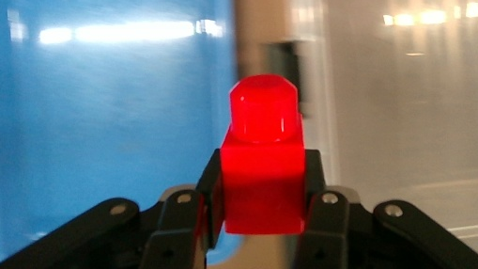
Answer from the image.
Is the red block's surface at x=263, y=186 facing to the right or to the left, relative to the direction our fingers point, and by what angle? 1 degree to the left
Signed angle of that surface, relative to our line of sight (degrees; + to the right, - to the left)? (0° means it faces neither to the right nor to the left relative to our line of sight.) -5
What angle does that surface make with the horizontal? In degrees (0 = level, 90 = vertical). 7 degrees
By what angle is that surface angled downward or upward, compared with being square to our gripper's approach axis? 2 degrees downward
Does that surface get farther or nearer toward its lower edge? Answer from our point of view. Farther
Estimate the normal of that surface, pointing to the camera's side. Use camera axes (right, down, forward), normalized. (-0.15, 0.34, -0.93)
